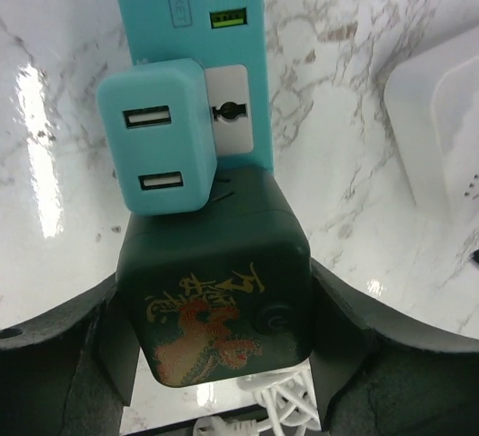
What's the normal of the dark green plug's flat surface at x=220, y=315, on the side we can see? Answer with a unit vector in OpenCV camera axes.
(0.14, 0.41, -0.90)
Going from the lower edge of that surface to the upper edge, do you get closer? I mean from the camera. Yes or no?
Yes
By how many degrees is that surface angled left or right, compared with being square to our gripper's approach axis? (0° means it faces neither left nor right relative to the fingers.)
Right by 7 degrees
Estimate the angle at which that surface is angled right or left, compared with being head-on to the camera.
Right by 7 degrees
